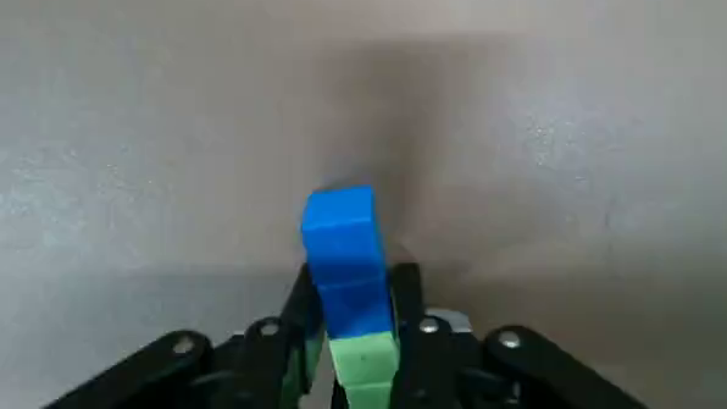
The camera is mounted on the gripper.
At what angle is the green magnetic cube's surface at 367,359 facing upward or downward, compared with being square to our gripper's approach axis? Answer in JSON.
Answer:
{"direction": "down", "degrees": 7}
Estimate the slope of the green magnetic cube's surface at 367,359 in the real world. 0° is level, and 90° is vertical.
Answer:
5°
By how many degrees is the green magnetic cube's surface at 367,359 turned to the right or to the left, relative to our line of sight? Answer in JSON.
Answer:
{"direction": "right", "degrees": 1}
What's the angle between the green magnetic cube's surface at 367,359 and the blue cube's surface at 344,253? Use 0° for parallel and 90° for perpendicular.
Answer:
3°
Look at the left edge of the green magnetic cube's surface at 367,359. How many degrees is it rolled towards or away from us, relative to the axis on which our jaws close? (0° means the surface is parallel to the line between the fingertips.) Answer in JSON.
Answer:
{"direction": "towards", "degrees": 3}
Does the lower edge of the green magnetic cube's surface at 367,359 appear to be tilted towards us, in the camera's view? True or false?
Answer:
false
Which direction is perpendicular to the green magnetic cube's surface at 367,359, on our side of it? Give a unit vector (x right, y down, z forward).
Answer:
[0.00, 0.40, -0.92]
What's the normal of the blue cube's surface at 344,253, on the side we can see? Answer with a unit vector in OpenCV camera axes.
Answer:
[0.02, 0.44, -0.90]
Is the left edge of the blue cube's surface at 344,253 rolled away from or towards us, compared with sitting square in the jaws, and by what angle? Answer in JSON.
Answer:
{"direction": "towards", "degrees": 5}
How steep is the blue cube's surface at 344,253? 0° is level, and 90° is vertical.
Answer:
3°
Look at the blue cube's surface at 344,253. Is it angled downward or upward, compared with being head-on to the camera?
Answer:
down
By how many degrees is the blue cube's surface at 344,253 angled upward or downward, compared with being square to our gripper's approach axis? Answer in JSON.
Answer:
{"direction": "down", "degrees": 9}
